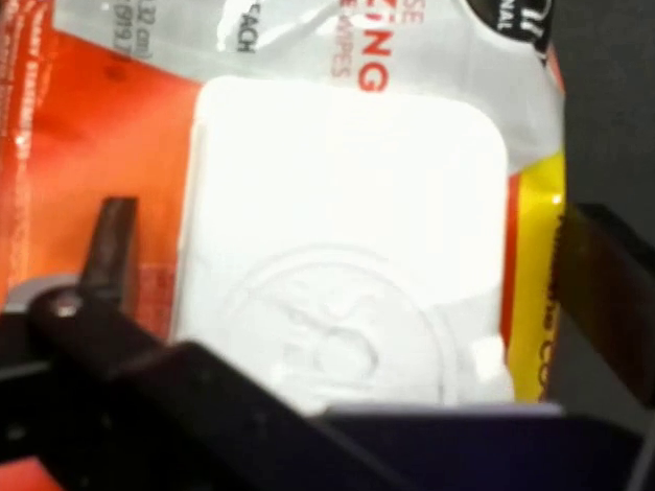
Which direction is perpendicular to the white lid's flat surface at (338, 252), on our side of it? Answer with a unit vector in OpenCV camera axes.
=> (0.13, 0.05, -0.99)
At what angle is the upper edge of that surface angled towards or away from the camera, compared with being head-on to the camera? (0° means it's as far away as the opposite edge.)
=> Towards by 3°.
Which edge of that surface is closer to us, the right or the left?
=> Left.
